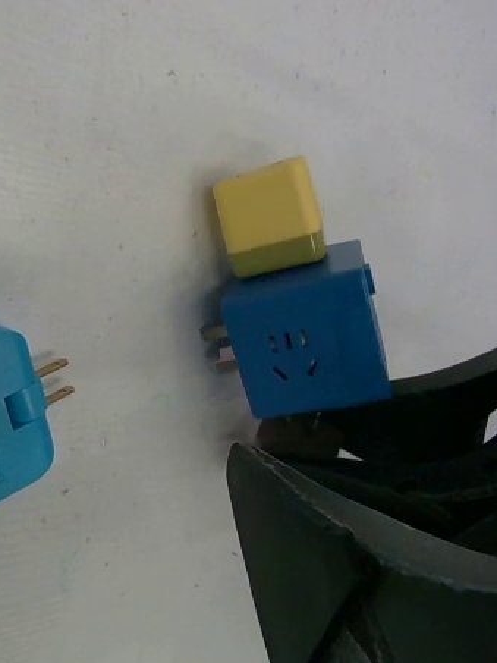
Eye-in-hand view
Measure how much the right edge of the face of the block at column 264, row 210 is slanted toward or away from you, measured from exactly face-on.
toward by 8 degrees

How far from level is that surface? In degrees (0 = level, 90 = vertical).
59 degrees

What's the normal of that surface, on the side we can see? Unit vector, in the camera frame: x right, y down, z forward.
(-0.16, 0.27, -0.95)

